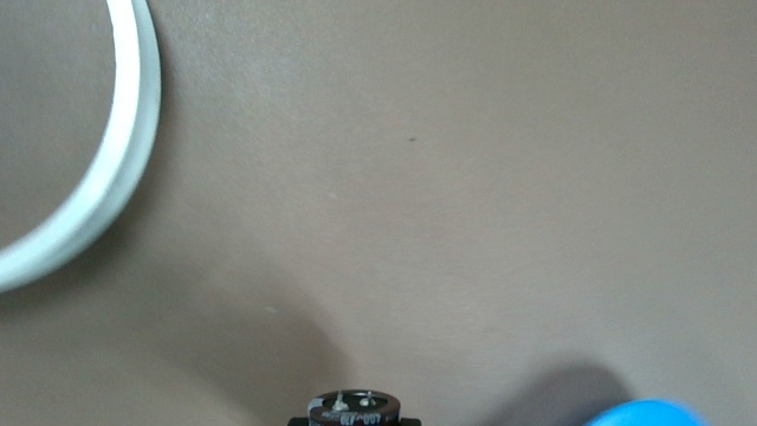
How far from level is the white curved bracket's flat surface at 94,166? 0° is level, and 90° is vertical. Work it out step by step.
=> Normal (right, down, forward): x=0.22, y=0.00, z=-0.98
Up: x=0.16, y=-0.05, z=-0.99
Result: 4°
